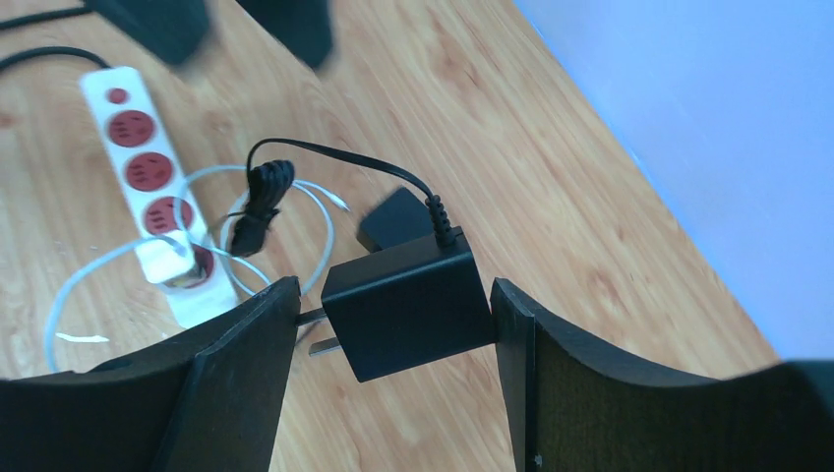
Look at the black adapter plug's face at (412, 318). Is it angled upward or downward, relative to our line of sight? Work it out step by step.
Normal (right, down, forward): (0.06, 0.29, -0.96)
Result: down
